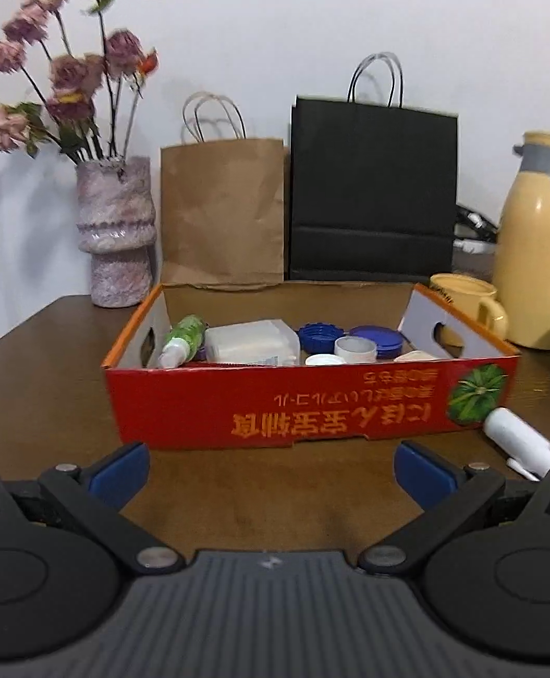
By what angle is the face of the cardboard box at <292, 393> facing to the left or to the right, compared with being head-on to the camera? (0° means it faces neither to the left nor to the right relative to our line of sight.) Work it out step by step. Normal (right, down, forward): [0.10, 0.42, -0.90]
Result: 9 degrees to the right
